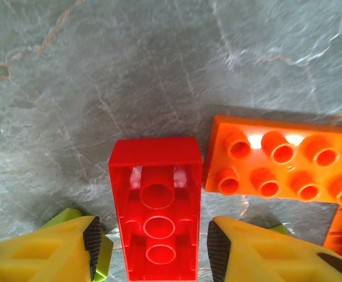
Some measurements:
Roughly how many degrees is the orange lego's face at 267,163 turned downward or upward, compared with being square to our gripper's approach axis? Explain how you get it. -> Normal (right, down, forward): (0.05, 0.37, -0.93)
Fingers: (-0.06, -0.43, 0.90)
Result: 4° upward
